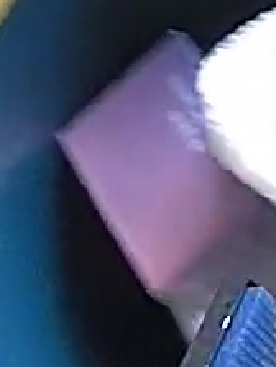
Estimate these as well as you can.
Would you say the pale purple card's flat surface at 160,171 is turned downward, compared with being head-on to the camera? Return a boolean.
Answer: False
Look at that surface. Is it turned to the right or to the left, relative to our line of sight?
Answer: Left
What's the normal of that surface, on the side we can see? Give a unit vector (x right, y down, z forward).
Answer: (-0.55, -0.45, -0.70)
